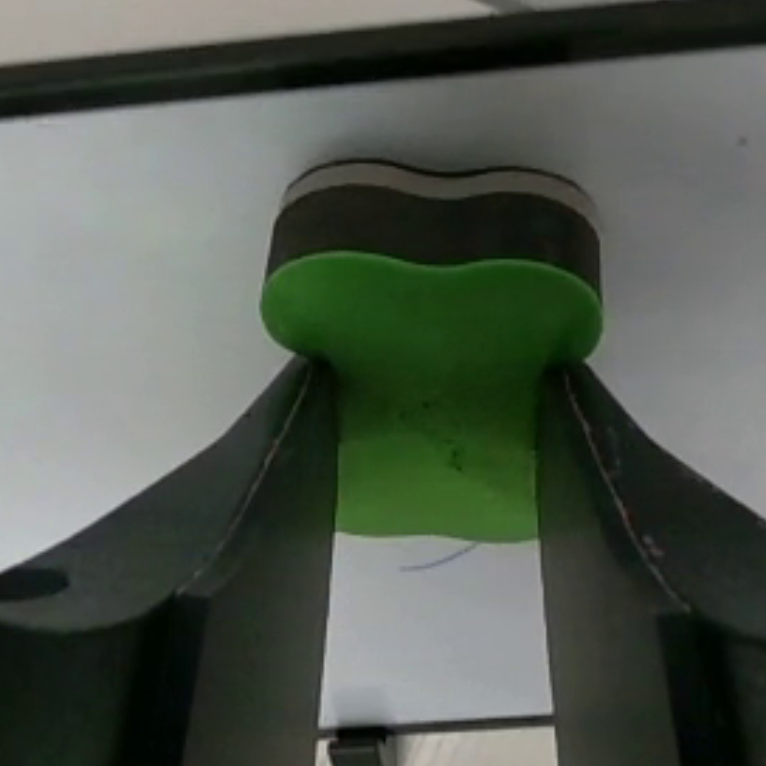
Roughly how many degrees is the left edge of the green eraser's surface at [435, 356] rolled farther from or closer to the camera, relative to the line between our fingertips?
1 deg farther from the camera.
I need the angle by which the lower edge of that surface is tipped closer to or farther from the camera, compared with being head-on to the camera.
46 deg farther from the camera.
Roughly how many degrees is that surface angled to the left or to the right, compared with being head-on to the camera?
2 deg to the left.
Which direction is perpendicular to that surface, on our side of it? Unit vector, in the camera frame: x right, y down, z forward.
(-0.06, 0.74, -0.67)
